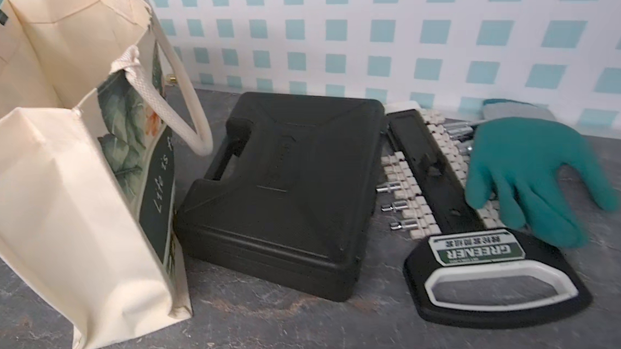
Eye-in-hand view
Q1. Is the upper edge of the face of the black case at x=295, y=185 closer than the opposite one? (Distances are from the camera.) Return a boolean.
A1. False

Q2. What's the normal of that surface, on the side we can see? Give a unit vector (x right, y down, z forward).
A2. [-0.02, -0.68, -0.73]

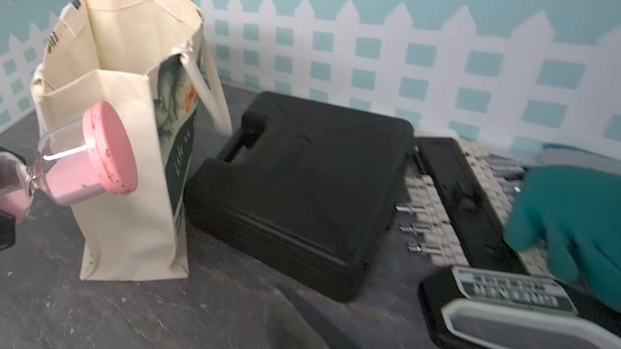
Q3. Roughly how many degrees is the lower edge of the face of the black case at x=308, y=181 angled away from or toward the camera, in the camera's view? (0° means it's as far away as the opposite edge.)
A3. Toward by 45 deg.

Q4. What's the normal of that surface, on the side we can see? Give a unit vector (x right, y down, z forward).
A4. [0.08, -0.71, -0.69]

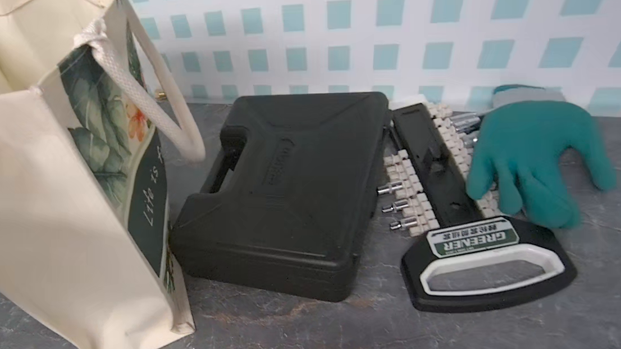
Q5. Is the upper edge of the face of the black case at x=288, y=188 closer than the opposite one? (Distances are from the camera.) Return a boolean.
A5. False

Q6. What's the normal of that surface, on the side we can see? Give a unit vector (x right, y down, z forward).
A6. [-0.09, -0.74, -0.67]

